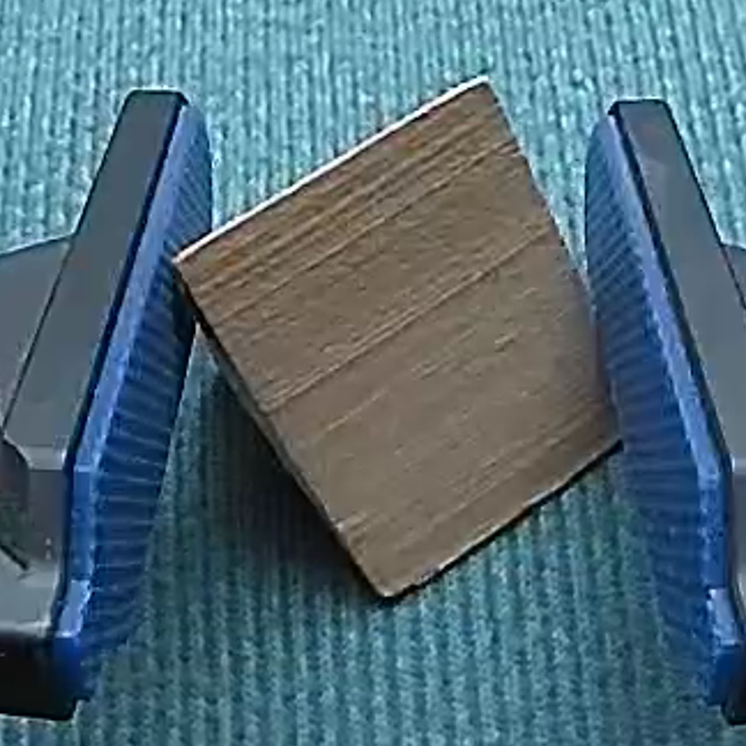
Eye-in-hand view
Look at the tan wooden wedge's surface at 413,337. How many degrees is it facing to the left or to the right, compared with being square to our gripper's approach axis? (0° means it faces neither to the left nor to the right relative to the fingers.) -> right by 21 degrees
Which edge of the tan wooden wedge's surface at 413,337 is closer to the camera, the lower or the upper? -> upper
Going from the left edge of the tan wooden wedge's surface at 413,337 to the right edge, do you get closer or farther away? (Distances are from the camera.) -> farther away
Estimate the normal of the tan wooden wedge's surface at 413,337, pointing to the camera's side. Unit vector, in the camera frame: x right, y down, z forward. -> [0.35, 0.36, -0.86]
